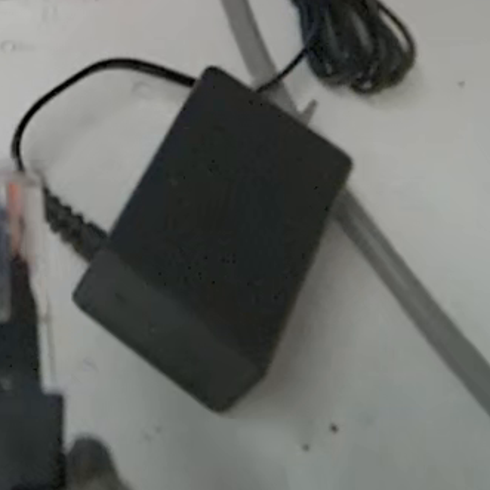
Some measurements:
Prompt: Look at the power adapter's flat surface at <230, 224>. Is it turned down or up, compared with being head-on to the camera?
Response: Up.

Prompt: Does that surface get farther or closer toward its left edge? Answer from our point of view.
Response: Closer.

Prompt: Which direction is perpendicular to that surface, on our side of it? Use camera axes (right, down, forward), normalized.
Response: (0.36, -0.41, -0.84)

